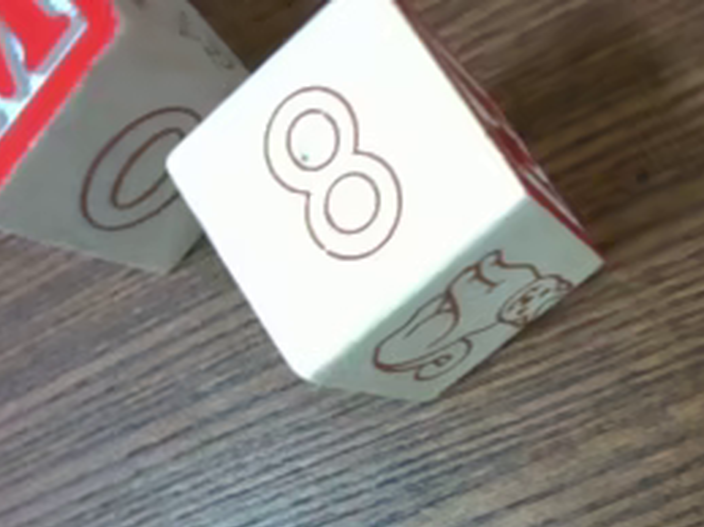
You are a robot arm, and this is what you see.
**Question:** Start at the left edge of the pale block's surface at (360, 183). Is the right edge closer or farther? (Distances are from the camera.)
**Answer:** closer

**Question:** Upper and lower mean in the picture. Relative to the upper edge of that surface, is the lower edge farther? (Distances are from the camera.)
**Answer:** no

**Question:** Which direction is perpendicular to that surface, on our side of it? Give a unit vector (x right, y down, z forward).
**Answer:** x=-0.50, y=-0.18, z=-0.85

